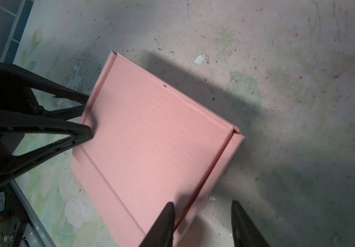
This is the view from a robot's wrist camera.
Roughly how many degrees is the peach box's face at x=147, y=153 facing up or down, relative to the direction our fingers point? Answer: Up by 35 degrees
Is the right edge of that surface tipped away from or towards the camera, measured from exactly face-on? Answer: Towards
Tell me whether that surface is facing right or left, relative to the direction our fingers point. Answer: Left
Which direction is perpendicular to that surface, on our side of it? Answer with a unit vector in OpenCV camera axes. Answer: [-0.54, -0.16, -0.83]
